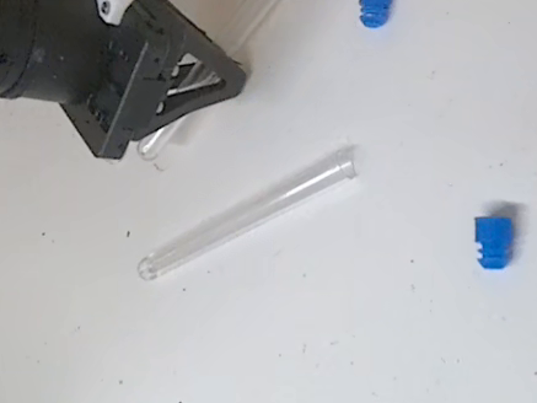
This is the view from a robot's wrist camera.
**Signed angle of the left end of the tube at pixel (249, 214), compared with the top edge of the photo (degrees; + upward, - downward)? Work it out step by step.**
Ends: left (138, 272); right (358, 157)
Result: -28

